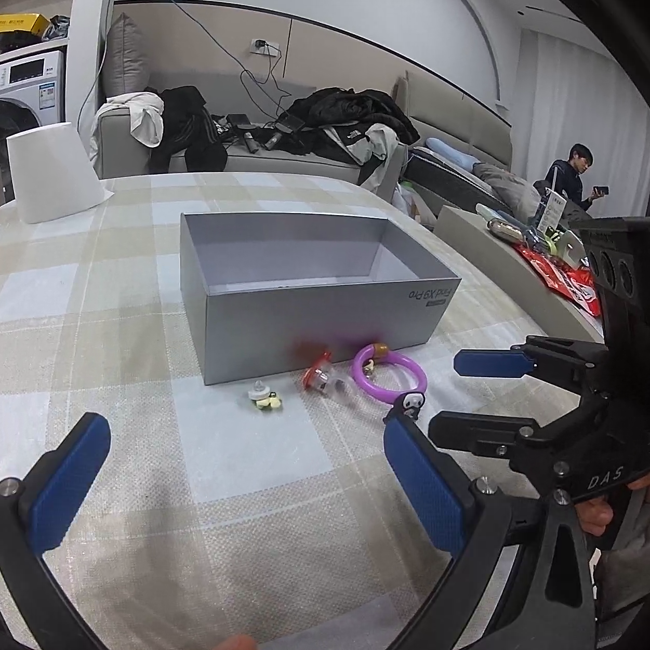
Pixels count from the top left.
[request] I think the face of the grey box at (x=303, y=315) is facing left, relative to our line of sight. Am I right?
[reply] nope
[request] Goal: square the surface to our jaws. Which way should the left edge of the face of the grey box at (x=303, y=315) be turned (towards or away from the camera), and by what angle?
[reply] turn it away from the camera by 16°
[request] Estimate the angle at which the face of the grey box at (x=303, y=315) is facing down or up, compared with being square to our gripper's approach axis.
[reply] down by 28°
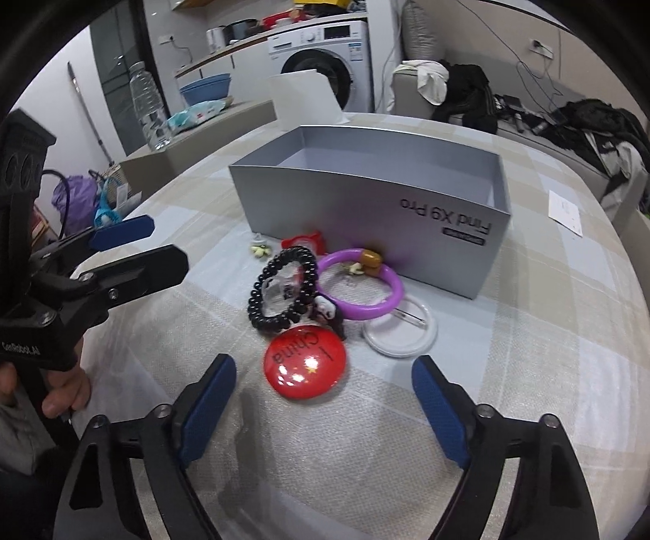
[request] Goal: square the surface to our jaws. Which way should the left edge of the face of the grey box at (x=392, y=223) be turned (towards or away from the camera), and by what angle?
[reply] turn it towards the camera by 29°
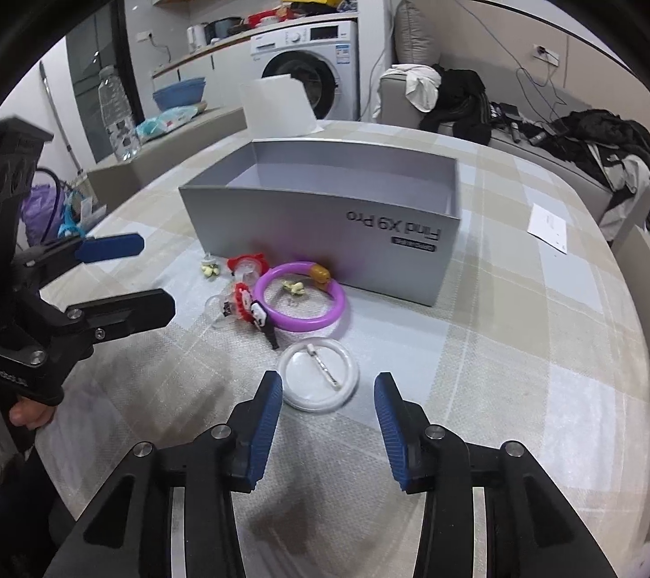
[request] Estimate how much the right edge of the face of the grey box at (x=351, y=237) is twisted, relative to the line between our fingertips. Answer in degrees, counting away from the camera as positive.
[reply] -20
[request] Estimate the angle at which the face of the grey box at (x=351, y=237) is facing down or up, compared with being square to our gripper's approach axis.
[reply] down by 37°
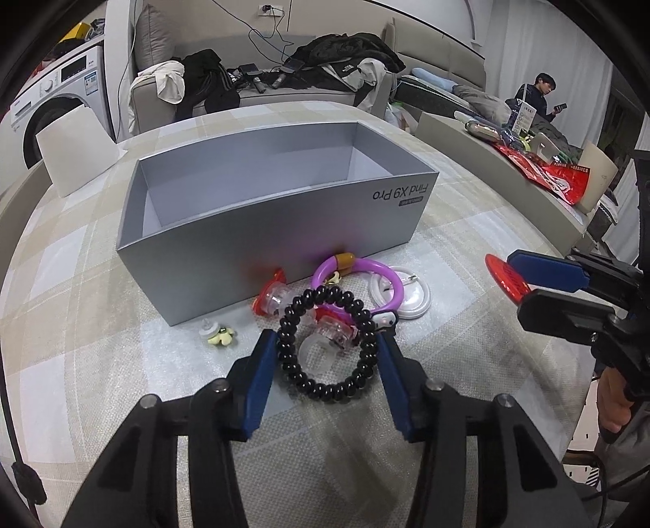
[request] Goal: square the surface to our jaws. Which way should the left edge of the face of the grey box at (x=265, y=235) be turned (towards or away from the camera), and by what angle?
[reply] turn it away from the camera by 28°
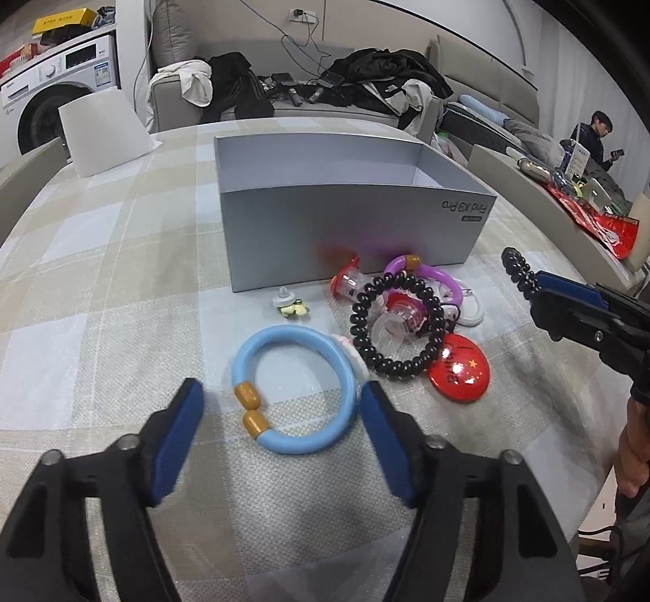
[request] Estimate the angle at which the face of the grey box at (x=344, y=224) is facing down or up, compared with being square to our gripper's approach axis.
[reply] down by 36°
